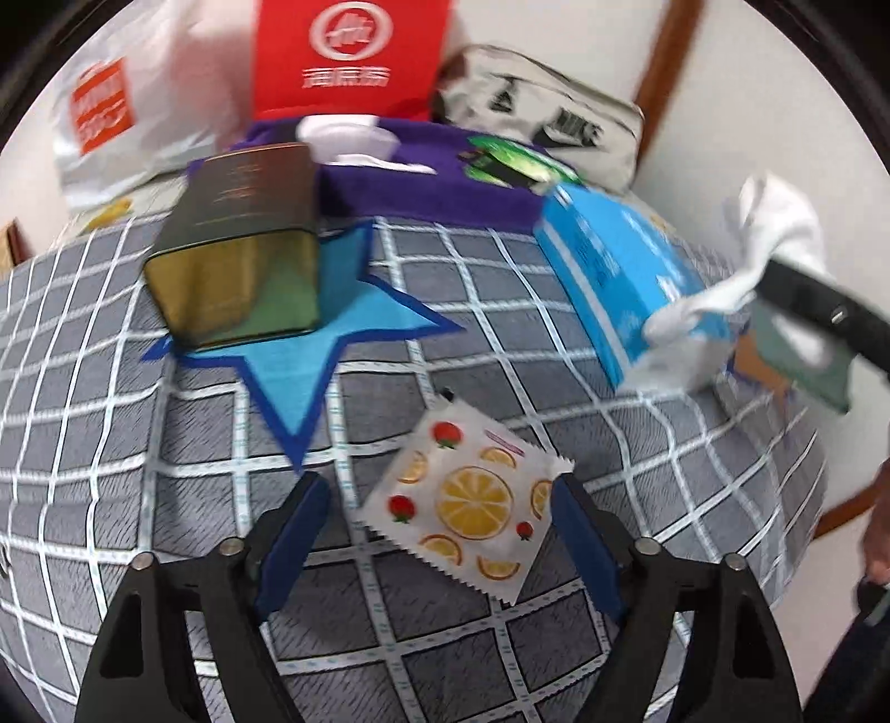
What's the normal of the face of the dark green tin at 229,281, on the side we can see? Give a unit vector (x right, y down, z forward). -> (0.30, 0.80, -0.52)
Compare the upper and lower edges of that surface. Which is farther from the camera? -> The lower edge.
